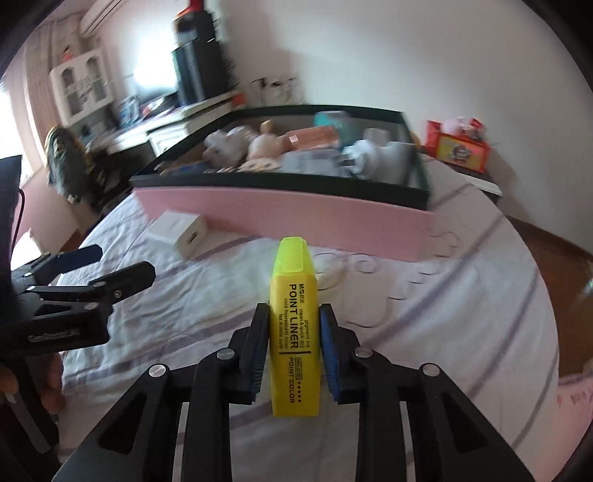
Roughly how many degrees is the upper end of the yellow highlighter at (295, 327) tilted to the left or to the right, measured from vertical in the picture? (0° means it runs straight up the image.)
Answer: 2° left
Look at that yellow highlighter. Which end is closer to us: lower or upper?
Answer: Lower
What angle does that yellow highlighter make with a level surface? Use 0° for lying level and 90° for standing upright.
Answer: 9°
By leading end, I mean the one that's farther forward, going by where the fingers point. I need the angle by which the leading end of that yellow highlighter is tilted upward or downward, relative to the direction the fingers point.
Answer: 43° up
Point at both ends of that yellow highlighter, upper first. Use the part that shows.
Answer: (292, 237) and (297, 416)
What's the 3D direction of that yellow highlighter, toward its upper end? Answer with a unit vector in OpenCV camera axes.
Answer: (-0.03, -0.81, 0.59)
